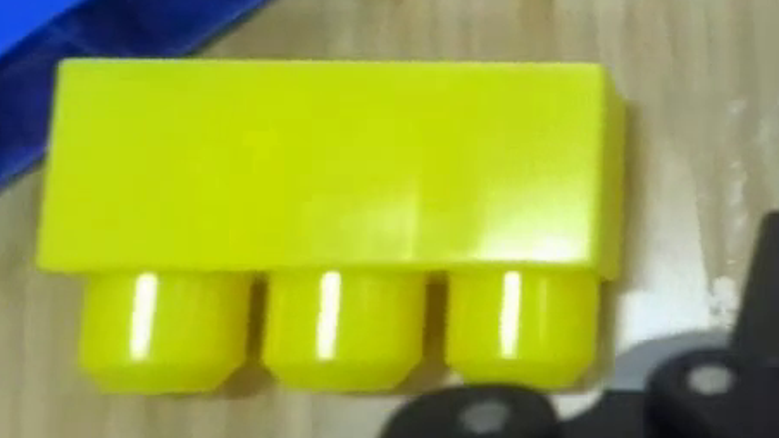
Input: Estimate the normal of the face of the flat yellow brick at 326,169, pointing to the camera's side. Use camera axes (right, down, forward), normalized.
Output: [-0.32, -0.07, -0.95]
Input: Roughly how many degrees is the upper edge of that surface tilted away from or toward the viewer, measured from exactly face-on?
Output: 6 degrees away
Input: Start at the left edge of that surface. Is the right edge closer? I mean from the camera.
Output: yes
